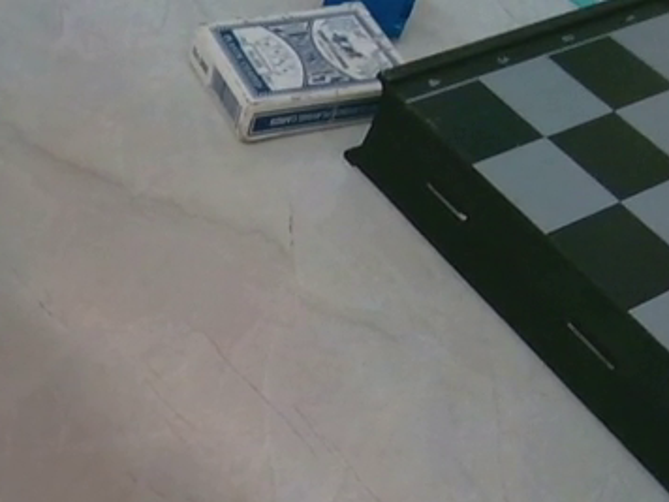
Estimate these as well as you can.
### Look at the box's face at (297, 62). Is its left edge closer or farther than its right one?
closer

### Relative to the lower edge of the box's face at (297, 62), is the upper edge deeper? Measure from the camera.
yes

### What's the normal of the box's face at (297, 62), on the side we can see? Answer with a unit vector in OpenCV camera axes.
x=0.30, y=-0.68, z=-0.67

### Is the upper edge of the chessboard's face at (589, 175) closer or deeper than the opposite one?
deeper

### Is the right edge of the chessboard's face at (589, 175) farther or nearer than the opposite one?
farther

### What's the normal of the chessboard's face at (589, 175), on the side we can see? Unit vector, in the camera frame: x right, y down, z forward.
x=0.30, y=-0.68, z=-0.67

